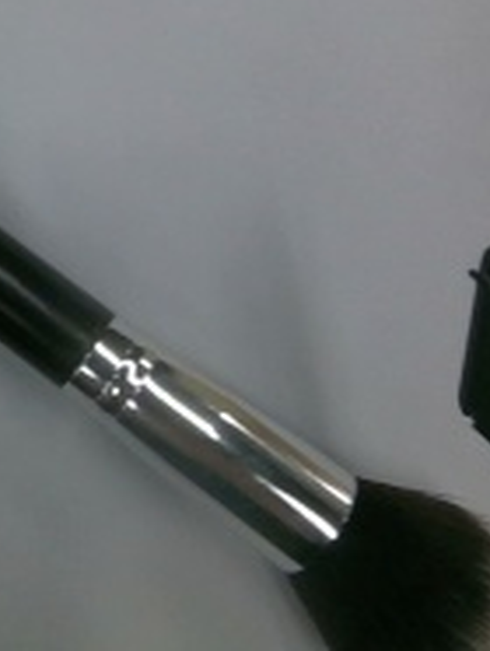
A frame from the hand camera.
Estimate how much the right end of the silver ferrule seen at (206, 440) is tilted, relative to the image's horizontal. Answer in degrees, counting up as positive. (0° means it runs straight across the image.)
-35
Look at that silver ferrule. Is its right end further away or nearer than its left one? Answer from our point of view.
Further away.
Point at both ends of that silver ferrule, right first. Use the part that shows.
(339, 534) and (87, 354)
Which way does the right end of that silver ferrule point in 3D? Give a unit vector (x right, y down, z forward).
[0.82, 0.56, 0.11]
